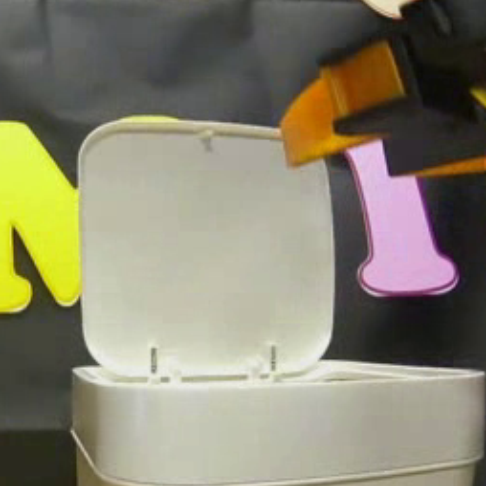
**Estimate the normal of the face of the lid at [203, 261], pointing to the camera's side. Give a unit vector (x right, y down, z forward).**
x=0.34, y=-0.10, z=-0.94

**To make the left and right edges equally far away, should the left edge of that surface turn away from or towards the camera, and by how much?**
turn it 16° away from the camera

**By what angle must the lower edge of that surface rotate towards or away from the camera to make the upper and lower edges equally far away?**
turn it 4° away from the camera

